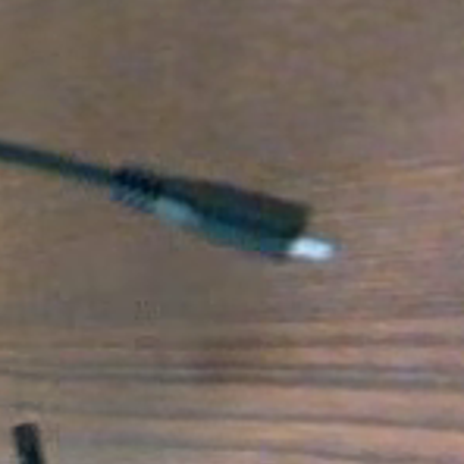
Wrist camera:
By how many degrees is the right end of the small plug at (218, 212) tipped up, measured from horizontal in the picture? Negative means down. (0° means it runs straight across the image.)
-16
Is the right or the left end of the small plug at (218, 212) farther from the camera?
The left end.
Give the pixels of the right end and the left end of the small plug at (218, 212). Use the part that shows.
(335, 246) and (112, 181)
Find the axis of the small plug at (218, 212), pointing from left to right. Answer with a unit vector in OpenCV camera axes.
(0.83, 0.27, -0.49)
